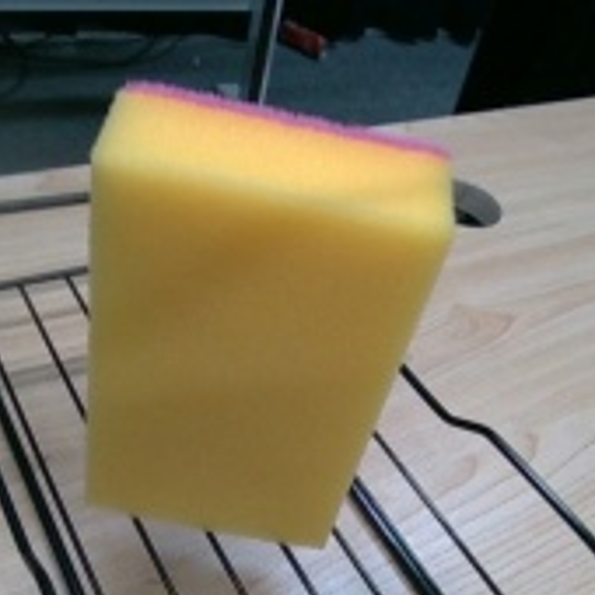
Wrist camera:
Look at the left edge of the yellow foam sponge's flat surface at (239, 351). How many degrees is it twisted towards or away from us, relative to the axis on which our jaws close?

Away from us by 5 degrees.

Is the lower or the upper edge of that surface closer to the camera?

The upper edge.

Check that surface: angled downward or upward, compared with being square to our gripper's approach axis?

Downward.

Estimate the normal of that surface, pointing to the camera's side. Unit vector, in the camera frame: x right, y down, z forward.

(-0.02, 0.59, -0.81)

